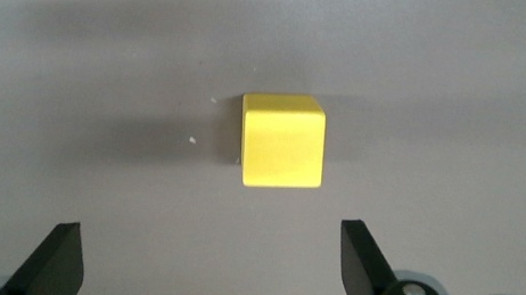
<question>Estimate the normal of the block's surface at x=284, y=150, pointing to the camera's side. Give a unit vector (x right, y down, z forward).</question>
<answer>[0.06, 0.35, -0.93]</answer>
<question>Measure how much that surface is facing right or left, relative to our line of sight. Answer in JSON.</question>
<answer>{"direction": "right", "degrees": 6}</answer>
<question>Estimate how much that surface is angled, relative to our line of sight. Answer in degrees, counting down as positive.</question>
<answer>21</answer>
